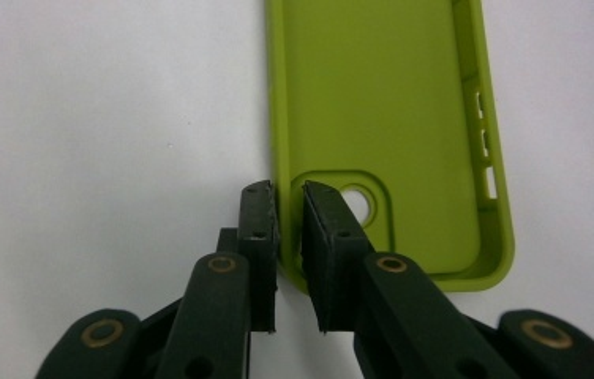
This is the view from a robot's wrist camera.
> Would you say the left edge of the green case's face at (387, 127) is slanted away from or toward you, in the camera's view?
toward
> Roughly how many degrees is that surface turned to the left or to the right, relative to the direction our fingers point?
right by 2°
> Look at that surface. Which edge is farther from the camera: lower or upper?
upper
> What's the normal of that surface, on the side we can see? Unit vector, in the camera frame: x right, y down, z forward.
[0.14, -0.18, -0.97]
